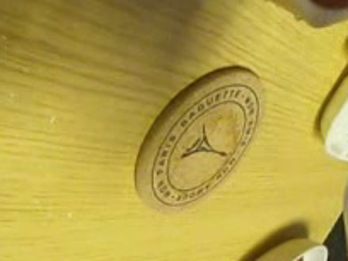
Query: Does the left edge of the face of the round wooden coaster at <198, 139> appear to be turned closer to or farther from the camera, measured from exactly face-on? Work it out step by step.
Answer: Normal (right, down, forward): [0.68, 0.45, -0.57]
Result: closer to the camera
